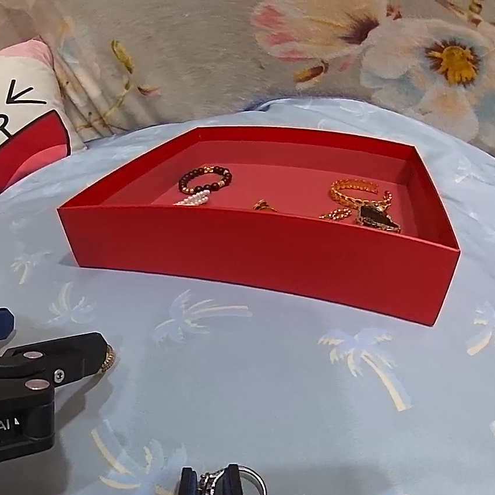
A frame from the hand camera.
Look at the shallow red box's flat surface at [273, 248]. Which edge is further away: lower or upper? the lower edge
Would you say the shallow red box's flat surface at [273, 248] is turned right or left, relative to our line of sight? left
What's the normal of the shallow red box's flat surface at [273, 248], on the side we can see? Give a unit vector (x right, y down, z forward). [-0.30, 0.49, -0.82]
